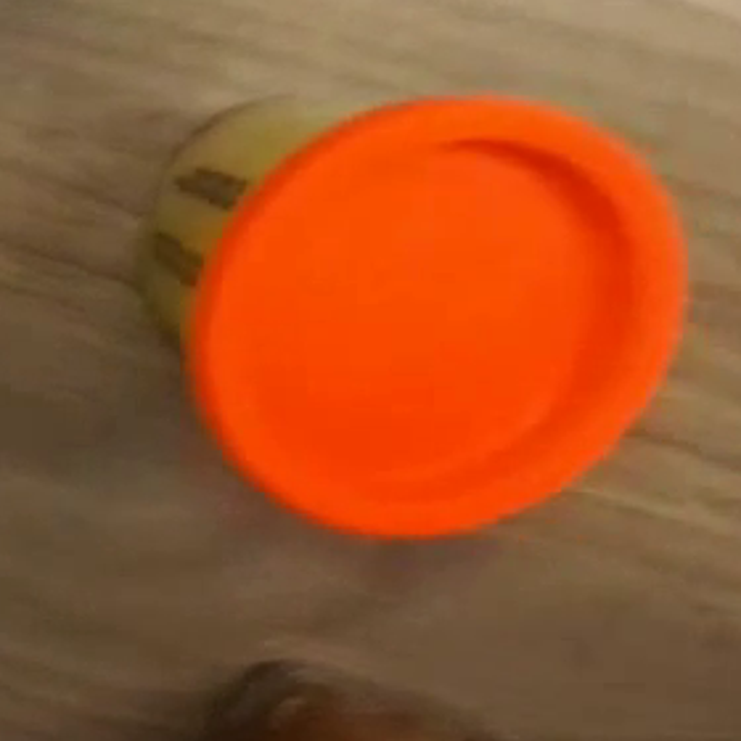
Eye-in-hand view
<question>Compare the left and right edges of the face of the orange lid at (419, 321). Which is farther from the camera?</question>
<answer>right</answer>
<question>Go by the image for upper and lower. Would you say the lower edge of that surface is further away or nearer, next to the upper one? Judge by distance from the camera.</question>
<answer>further away</answer>
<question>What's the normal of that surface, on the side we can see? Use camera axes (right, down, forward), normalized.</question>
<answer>x=0.34, y=0.30, z=-0.89</answer>
